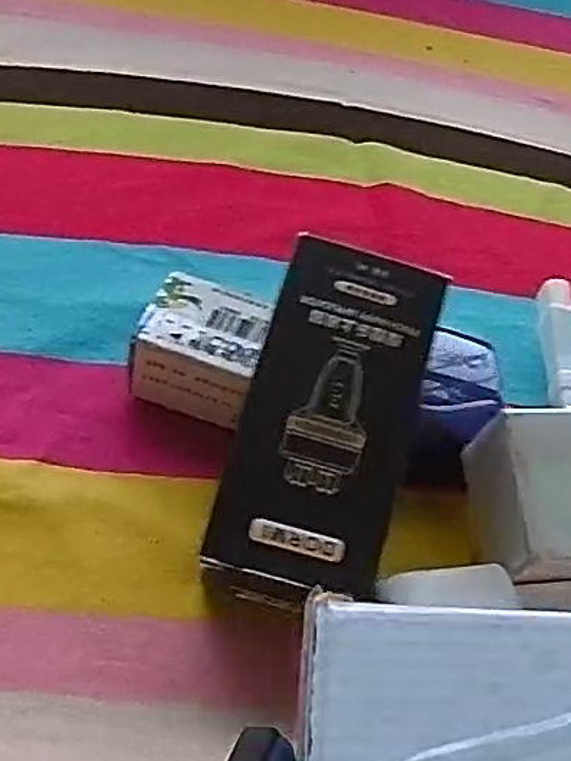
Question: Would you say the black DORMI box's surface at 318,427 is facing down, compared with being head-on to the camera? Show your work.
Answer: Normal (right, down, forward): (0.08, -0.36, -0.93)
Result: no

